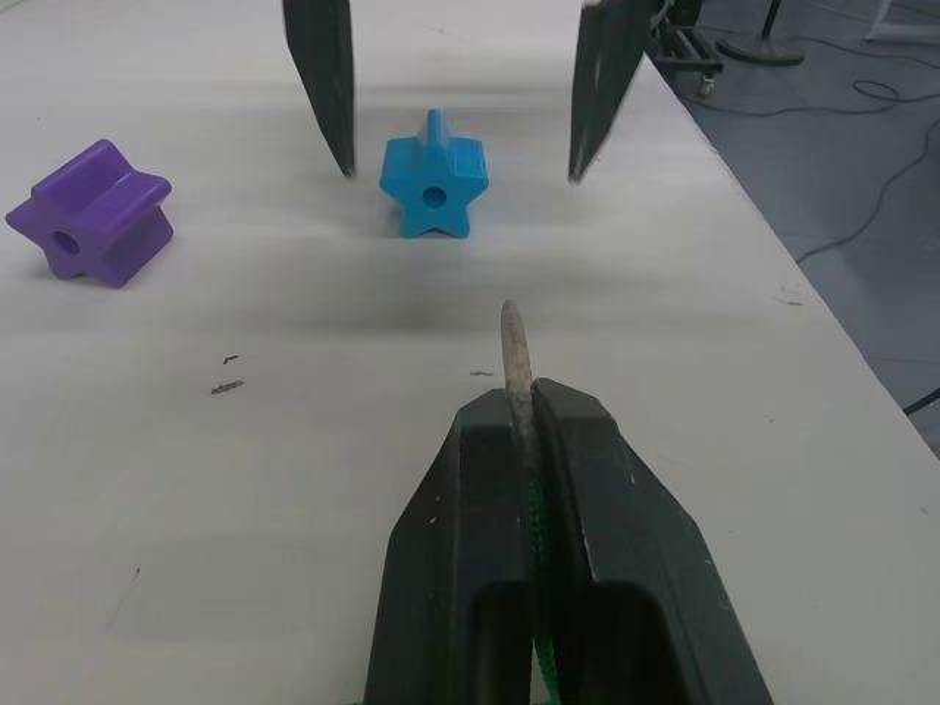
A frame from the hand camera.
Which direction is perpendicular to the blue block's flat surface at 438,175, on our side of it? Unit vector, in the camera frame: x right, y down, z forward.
(-0.02, 0.64, -0.77)
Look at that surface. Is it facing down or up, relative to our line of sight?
Down
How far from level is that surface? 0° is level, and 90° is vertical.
85 deg
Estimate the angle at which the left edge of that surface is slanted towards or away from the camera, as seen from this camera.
4 deg away
